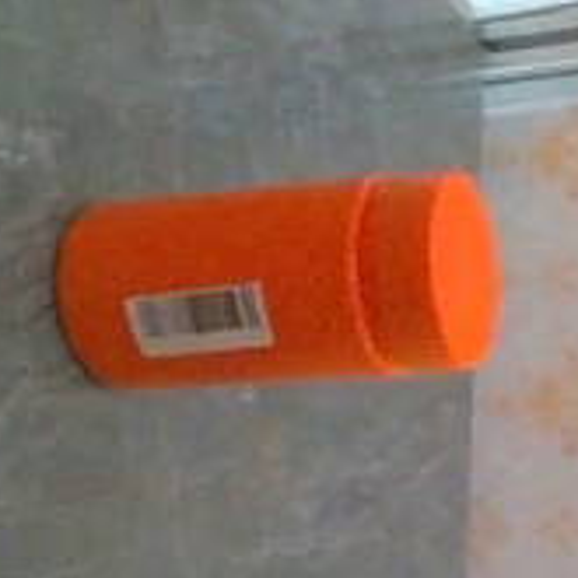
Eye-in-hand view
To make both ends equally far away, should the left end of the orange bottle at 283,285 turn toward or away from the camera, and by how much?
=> Turn it 26 degrees toward the camera.
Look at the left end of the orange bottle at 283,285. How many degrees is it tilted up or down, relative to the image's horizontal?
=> 5 degrees down.
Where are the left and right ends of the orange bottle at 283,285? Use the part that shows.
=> 59,303 and 497,268
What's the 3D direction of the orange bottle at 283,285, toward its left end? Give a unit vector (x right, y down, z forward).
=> (-0.90, 0.08, 0.42)
